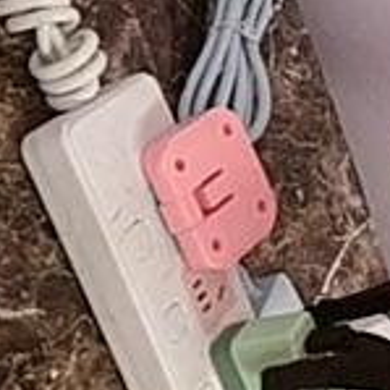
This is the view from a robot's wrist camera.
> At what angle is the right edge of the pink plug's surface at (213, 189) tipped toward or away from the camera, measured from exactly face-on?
44° away.
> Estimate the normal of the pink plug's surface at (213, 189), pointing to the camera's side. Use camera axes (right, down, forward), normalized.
(0.68, -0.10, -0.73)
